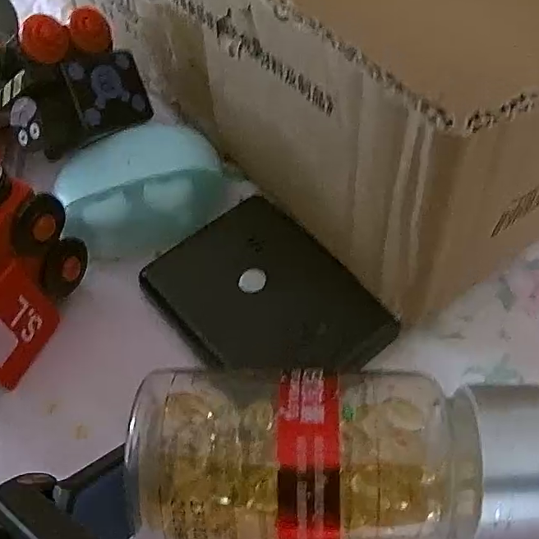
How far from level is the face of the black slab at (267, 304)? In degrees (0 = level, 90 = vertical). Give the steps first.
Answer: Normal (right, down, forward): (-0.06, -0.57, -0.82)
Up: (-0.05, -0.58, -0.82)
Result: 1°.
